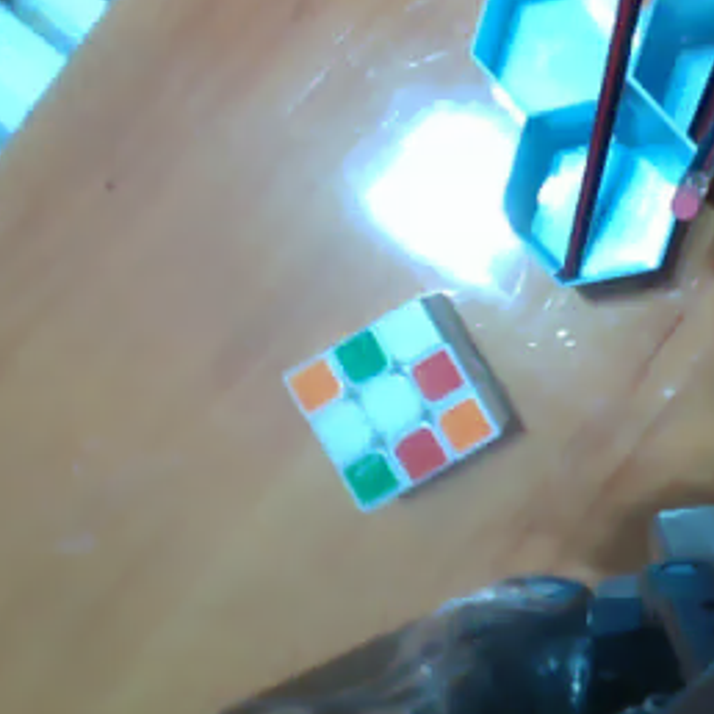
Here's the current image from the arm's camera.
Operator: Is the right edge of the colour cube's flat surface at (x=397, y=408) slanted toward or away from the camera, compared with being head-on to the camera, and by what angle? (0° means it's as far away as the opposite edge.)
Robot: Toward the camera by 3°.
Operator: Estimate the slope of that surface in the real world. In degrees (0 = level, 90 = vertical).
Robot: 3°.
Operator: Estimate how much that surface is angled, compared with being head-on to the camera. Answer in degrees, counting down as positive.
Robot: 3
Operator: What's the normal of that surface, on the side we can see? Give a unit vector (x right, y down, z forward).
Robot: [-0.09, 0.02, -1.00]
